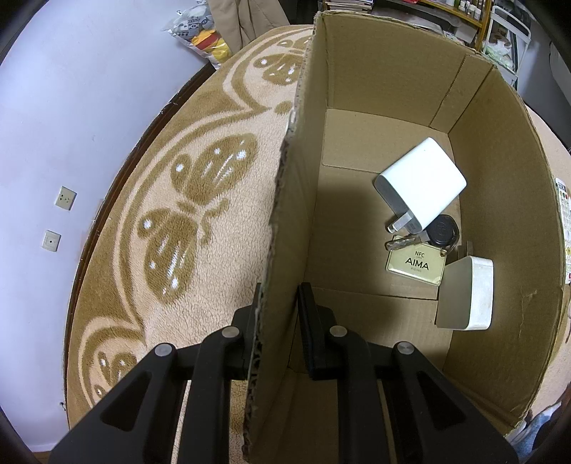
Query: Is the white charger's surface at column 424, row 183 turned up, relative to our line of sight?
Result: yep
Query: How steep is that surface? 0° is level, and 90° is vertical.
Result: 7°
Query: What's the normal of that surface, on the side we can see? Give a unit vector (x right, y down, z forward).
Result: [-0.21, -0.17, -0.96]
